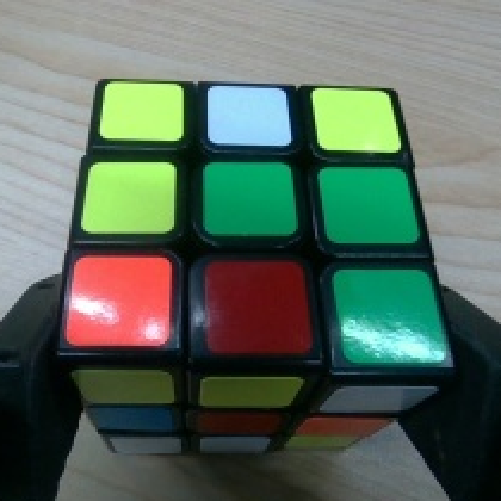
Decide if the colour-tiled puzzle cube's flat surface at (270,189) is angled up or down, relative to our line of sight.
up
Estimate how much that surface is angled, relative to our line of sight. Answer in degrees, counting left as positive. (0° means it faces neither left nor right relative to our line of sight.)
-12
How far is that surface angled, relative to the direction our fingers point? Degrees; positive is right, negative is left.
2
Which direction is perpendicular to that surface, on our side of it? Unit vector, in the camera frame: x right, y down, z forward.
[0.15, -0.45, -0.88]
